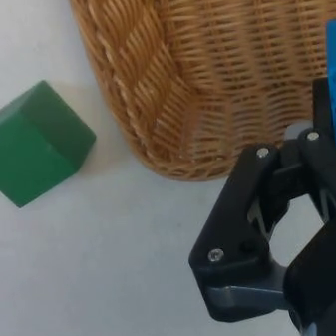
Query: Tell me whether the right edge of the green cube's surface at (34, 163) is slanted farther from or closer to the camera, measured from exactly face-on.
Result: closer to the camera
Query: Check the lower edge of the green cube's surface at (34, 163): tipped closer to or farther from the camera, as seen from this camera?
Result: farther from the camera
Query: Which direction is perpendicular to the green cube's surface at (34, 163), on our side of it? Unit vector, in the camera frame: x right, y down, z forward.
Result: x=-0.13, y=0.48, z=-0.87
